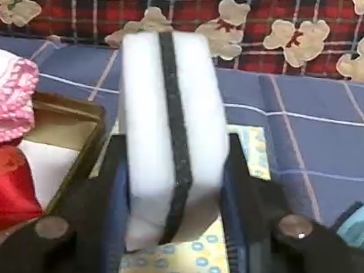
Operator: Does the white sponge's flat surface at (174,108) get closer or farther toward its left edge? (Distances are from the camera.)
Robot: Closer
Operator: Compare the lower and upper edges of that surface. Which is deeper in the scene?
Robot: Upper
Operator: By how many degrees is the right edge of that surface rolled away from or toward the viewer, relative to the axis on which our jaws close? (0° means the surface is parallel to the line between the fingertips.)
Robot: Away by 6 deg
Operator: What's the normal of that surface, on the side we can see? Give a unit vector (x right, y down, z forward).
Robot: [0.14, -0.49, -0.86]
